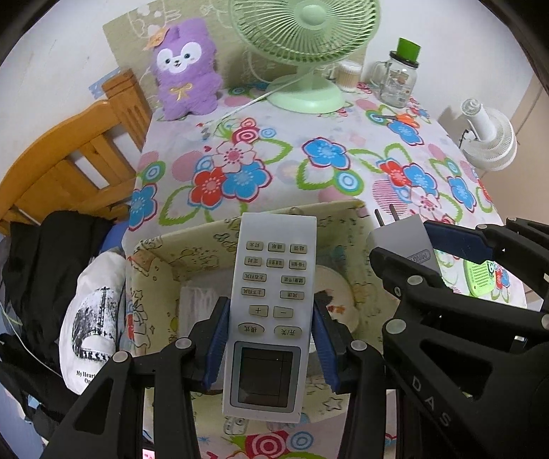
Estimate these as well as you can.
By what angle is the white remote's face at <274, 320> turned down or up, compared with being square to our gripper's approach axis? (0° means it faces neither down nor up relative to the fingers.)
up by 31°

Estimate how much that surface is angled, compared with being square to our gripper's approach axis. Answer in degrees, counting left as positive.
6

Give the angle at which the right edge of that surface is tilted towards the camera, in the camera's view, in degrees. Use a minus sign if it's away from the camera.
3

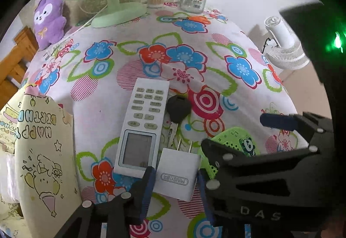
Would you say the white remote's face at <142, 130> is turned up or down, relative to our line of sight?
up

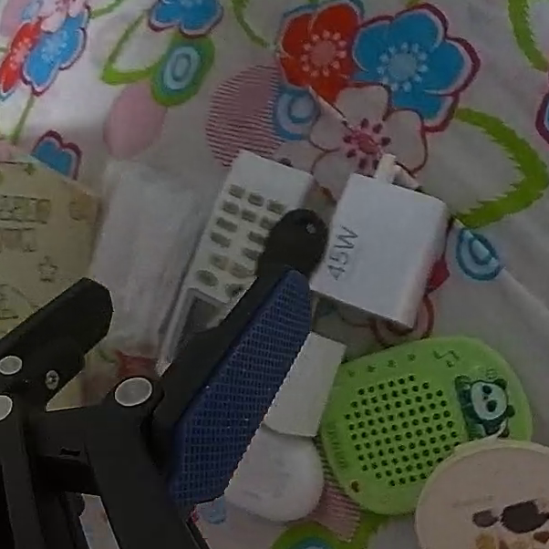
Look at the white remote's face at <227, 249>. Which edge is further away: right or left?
left

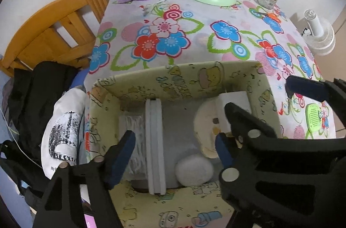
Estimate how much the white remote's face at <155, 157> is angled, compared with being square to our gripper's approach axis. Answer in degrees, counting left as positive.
0

